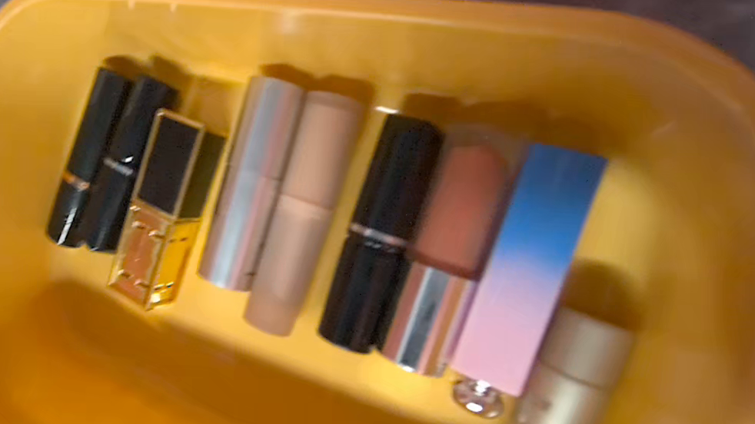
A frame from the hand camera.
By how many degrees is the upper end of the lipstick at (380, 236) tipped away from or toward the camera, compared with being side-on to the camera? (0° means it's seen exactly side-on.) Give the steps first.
Ends: upper (413, 117); lower (348, 350)
Axis, lower to upper (right, down, forward): (0.26, -0.97, -0.01)
Result: 3° toward the camera
